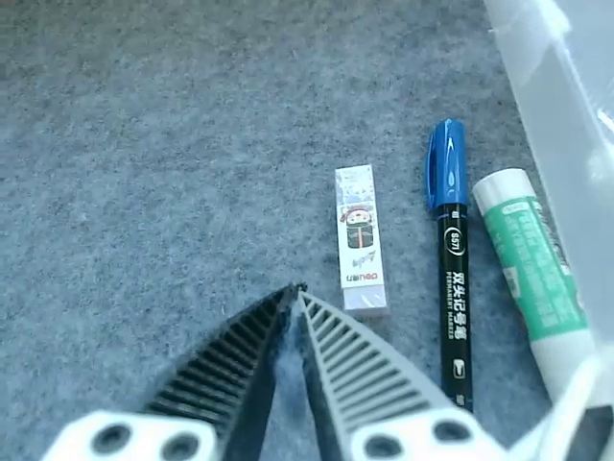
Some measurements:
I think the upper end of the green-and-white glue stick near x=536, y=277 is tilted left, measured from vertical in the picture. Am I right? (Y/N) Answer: Y
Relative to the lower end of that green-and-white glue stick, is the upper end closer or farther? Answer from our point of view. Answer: Farther.
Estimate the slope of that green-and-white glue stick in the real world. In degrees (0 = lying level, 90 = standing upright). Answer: 2 degrees.
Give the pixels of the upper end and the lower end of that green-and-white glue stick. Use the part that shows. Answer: x=493, y=173 and x=584, y=395
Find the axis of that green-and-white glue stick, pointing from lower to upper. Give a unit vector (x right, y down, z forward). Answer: (-0.14, -0.88, 0.46)
